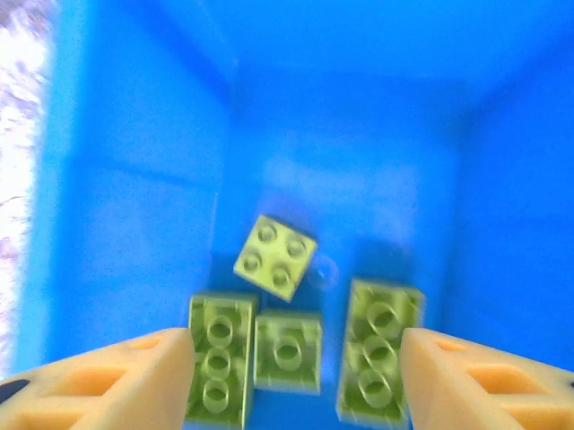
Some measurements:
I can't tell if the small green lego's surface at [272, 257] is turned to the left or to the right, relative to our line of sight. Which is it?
left
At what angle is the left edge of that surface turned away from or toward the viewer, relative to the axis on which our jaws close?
5° away
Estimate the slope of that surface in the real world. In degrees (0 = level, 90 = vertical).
4°
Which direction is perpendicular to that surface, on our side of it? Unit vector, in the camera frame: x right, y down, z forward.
(-0.12, -0.08, -0.99)
